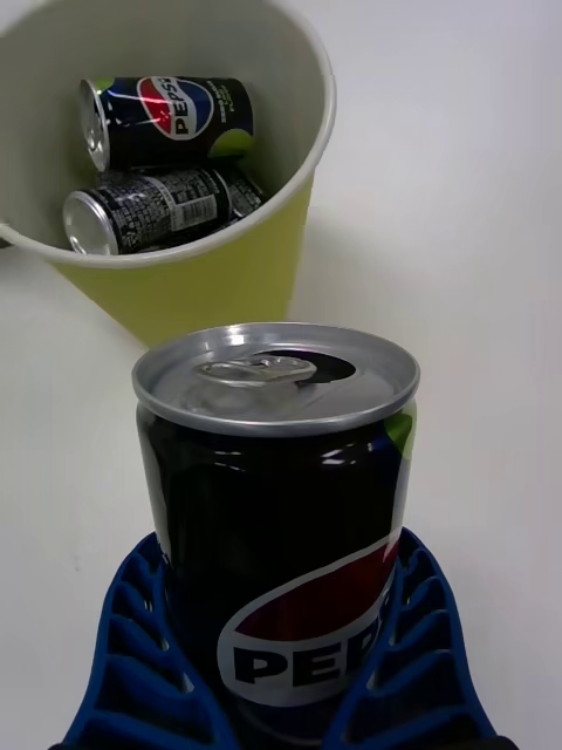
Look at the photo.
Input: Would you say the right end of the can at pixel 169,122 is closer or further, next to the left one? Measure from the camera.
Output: Further.
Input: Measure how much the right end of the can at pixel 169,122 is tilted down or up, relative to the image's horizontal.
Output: 1° up.
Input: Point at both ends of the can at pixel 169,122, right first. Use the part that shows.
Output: 252,120 and 81,124
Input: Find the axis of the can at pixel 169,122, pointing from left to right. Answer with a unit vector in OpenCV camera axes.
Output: [0.88, -0.24, 0.41]
